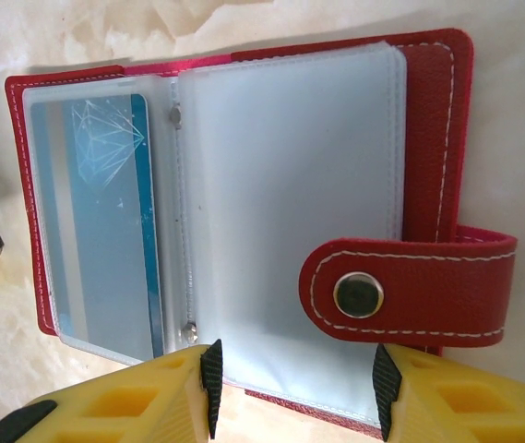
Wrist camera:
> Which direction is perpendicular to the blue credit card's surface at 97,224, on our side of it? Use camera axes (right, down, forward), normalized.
[-0.49, 0.17, -0.85]
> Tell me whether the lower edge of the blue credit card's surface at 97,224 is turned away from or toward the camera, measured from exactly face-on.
away
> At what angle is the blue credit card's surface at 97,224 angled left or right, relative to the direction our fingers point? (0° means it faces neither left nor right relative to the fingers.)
25° left
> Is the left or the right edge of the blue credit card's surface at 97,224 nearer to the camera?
right
